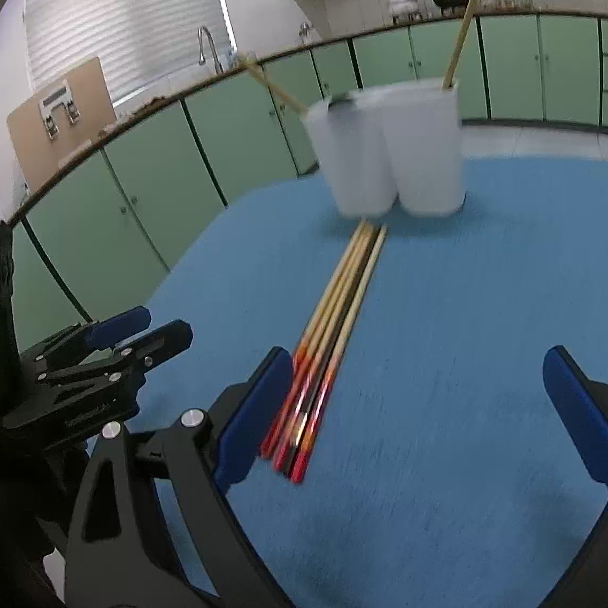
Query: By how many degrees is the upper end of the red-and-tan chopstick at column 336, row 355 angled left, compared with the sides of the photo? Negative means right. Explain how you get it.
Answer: Ends: upper column 385, row 227; lower column 294, row 483
Result: -20
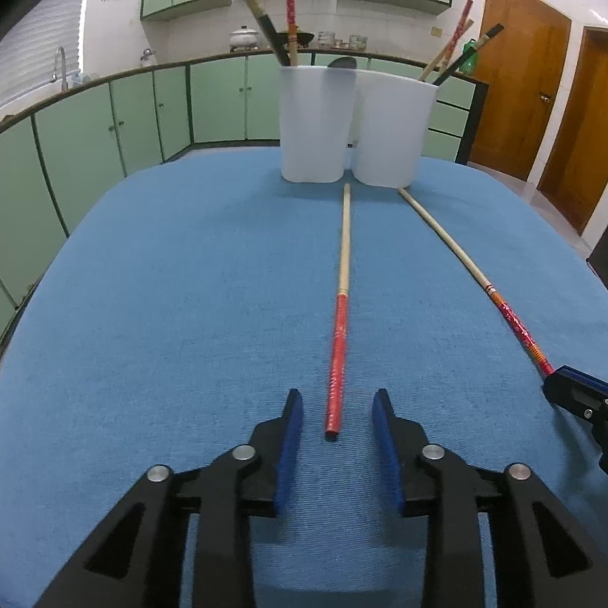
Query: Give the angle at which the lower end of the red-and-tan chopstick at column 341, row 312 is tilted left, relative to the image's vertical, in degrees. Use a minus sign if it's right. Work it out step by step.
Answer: Ends: lower column 333, row 440; upper column 348, row 183
Result: 4
